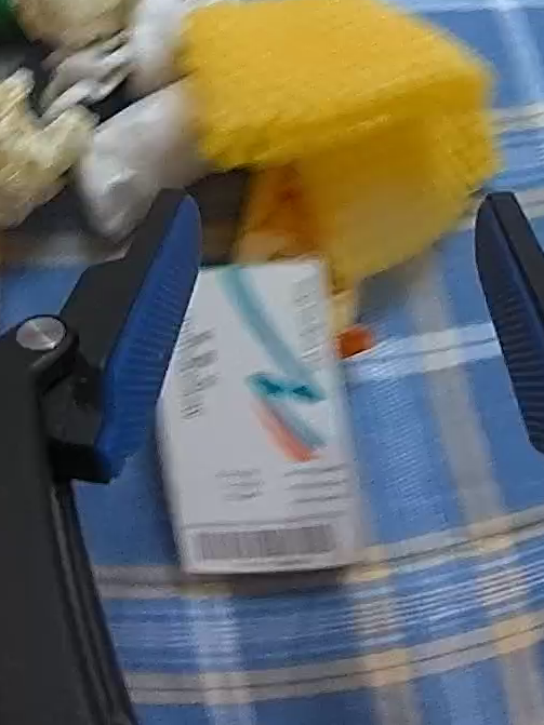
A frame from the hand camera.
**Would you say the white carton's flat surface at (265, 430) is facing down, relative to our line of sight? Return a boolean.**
True

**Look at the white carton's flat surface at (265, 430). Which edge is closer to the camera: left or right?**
Right.

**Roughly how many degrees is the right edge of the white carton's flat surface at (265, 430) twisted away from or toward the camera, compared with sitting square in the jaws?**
Toward by 2 degrees.

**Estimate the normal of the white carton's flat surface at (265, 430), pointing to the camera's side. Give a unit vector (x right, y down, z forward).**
(-0.13, 0.07, -0.99)

